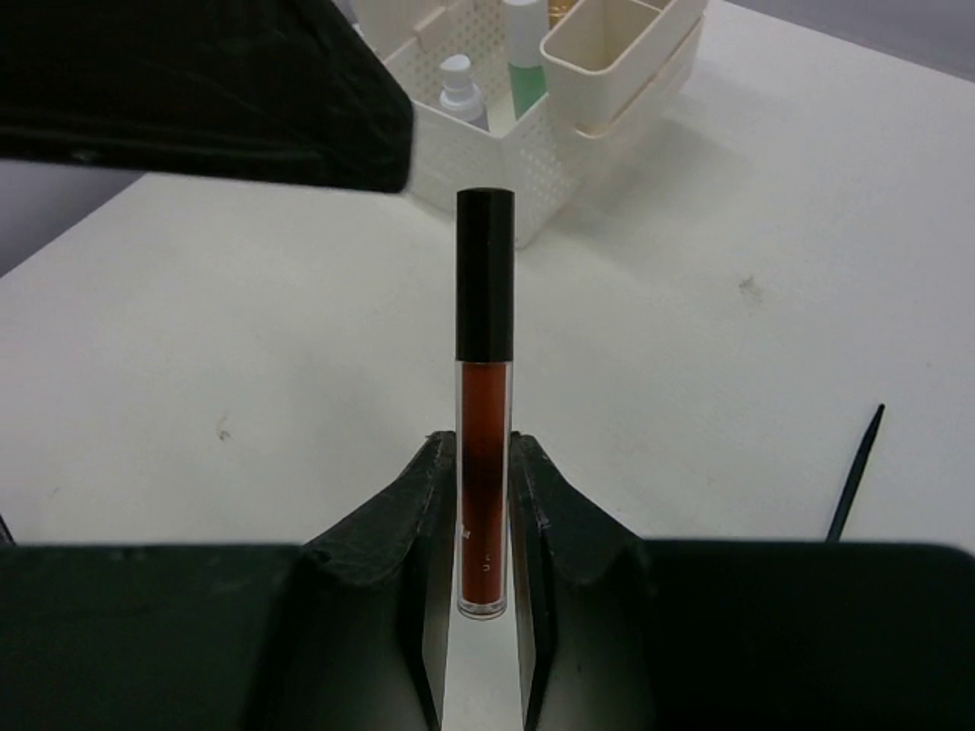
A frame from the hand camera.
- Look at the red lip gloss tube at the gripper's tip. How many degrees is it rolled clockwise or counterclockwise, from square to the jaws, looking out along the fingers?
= 0°
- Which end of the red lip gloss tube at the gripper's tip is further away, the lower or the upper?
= Lower
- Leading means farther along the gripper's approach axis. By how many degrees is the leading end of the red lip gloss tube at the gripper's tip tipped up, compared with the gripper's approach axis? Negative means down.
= 50
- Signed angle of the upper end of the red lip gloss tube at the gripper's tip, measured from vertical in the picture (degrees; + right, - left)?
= 0
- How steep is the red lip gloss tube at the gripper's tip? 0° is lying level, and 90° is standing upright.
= 38°
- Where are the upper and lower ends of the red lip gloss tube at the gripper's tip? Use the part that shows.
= (482,189) and (485,619)
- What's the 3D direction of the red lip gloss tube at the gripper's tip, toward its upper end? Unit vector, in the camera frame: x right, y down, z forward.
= [-0.01, -0.99, -0.16]
